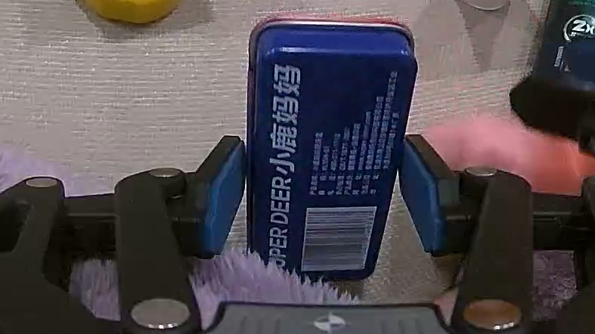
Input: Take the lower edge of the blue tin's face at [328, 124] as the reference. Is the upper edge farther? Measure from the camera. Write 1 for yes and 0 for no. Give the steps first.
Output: Normal (right, down, forward): x=0.03, y=0.46, z=-0.89
Result: 0
